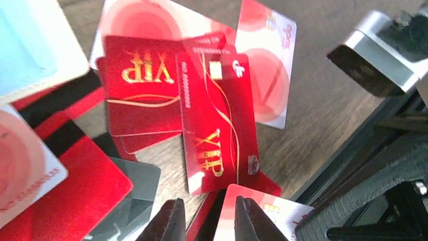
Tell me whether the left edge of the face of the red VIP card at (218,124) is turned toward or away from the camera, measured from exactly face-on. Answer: Toward.
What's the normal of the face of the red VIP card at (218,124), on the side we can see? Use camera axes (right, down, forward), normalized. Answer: (0.52, -0.05, -0.85)
